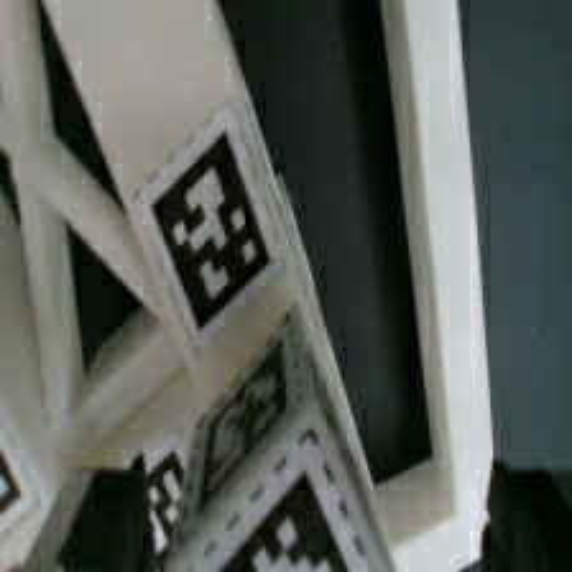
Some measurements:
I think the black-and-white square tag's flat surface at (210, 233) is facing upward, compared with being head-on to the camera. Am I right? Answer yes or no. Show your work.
Normal (right, down, forward): x=0.05, y=0.29, z=-0.96
Result: no
